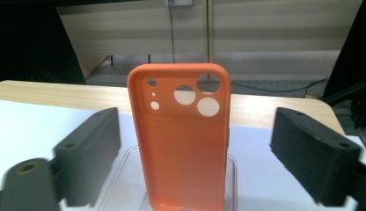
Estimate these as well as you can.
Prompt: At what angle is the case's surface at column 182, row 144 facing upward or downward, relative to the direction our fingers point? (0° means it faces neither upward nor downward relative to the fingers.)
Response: 7 degrees down

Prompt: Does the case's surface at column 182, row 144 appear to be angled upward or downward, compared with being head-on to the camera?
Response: down

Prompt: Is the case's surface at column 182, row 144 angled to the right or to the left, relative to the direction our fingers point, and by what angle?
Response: 11 degrees left

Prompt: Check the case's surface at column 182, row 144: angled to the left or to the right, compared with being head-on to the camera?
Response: left

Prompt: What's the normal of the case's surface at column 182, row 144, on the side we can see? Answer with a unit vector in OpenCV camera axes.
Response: (-0.17, 0.41, -0.90)

